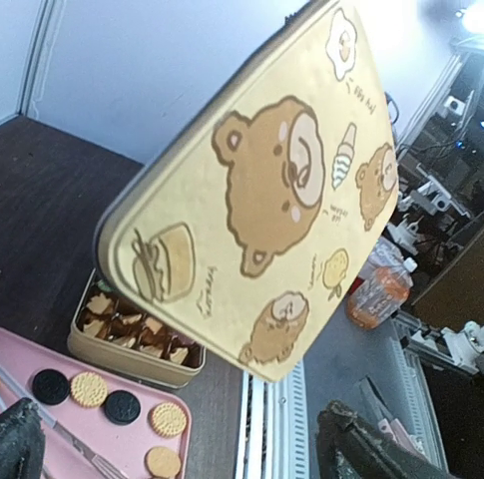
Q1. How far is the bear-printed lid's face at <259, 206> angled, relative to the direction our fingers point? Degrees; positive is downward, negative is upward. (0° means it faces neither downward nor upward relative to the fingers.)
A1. 1

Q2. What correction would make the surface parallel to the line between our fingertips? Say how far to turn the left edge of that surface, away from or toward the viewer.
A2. turn it away from the viewer by 34°

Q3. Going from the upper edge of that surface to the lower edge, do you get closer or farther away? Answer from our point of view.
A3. farther away

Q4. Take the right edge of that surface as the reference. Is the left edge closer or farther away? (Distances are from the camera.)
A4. closer

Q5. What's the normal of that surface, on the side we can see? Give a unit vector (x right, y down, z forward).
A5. (0.69, 0.33, -0.64)

